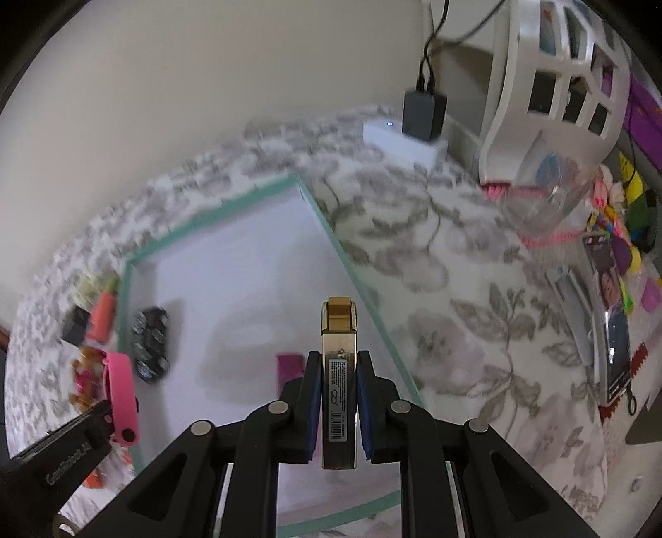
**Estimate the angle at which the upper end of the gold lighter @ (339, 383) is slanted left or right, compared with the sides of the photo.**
Left by 1°

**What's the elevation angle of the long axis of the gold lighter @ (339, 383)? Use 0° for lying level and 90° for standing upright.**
12°

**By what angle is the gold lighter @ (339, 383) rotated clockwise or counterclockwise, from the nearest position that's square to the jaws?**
Counterclockwise by 2°

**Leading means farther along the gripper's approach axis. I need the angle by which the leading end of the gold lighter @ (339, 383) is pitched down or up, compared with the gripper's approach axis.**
Up by 59°

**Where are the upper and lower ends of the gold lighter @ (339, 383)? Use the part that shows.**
(337, 297) and (341, 469)

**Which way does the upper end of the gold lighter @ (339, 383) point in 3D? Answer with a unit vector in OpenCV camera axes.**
(-0.02, -0.93, 0.36)

